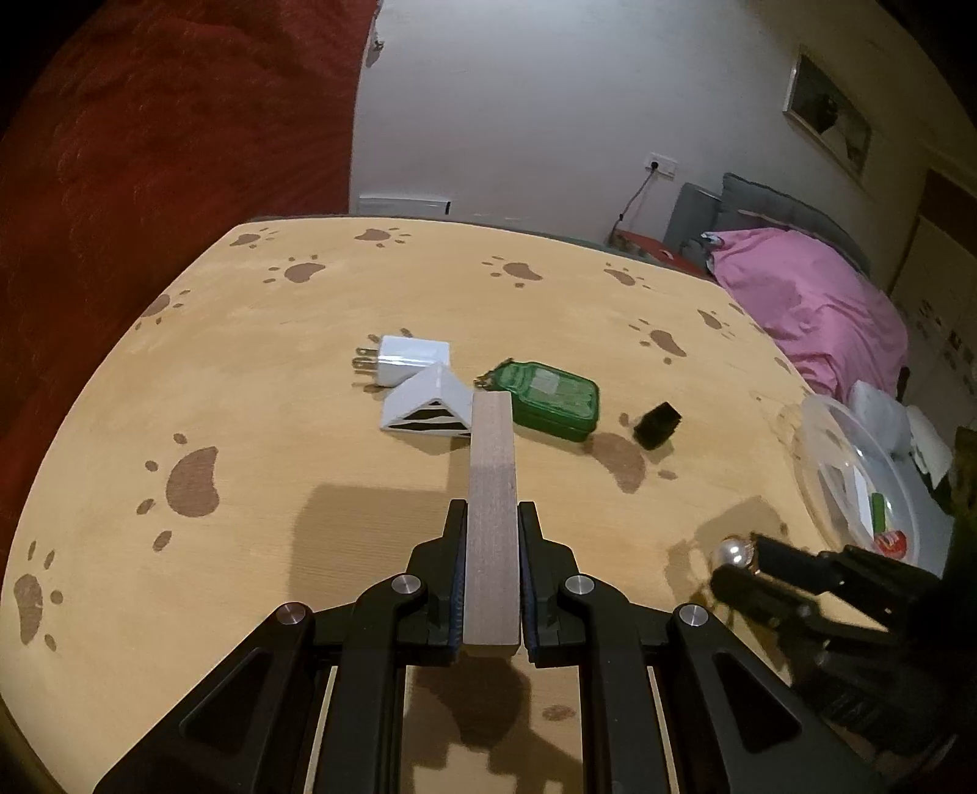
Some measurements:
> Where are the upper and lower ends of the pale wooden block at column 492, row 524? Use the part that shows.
column 492, row 391 and column 491, row 655
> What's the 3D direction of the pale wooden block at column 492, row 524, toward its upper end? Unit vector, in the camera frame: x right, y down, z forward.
(0.01, -0.68, 0.73)
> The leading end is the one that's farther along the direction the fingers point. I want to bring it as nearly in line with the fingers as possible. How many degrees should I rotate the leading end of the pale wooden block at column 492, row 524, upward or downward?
Turn it downward by 31 deg.
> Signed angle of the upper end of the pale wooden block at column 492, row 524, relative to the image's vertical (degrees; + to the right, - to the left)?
0
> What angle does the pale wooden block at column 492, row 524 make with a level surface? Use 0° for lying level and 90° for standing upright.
0 deg.
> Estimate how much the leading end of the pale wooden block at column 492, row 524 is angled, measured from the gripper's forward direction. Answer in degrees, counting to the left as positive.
-1
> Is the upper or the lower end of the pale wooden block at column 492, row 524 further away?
The upper end.
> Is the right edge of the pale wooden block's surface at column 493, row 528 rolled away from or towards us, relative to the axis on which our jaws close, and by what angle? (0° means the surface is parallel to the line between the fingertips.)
Towards us by 3 deg.
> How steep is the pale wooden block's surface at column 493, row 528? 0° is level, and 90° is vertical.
14 deg.
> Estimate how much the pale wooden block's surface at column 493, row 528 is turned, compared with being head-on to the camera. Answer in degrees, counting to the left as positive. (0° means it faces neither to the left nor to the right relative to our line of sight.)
3
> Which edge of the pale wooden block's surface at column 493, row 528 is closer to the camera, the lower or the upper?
The lower edge.
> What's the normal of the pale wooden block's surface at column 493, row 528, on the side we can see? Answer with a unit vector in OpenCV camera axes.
(-0.05, -0.73, -0.68)
